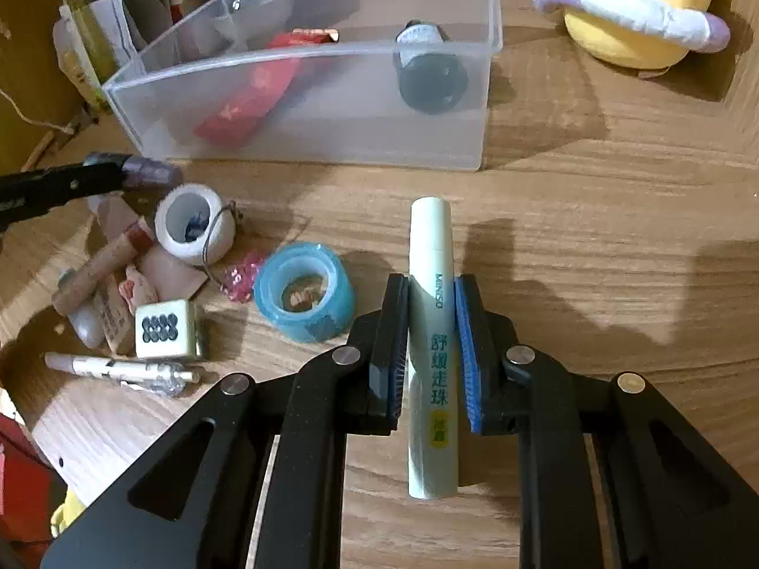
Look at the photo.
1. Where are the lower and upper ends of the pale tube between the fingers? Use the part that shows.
<435, 499> and <429, 197>
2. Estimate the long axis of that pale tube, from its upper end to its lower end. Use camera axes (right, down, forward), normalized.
[-0.02, 0.98, -0.19]
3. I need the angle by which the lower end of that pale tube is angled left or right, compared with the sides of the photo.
1 degree right.
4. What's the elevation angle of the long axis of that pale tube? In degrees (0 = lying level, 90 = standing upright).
17 degrees.
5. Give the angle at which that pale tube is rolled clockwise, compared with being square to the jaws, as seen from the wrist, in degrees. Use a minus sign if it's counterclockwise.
-1
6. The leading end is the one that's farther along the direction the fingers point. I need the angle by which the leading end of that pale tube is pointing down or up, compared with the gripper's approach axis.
50 degrees up.
